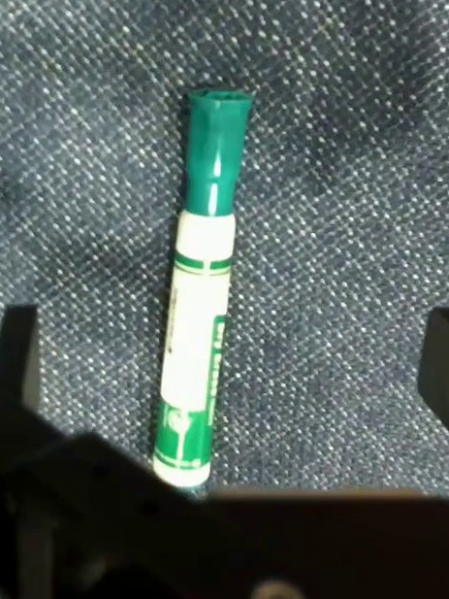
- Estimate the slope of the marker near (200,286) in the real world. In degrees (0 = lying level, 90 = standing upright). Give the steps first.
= Ends: upper (223,90); lower (178,487)
Axis, lower to upper (right, down, forward): x=0.12, y=-0.90, z=-0.42
Up: x=0.21, y=0.45, z=-0.87
Result: 1°
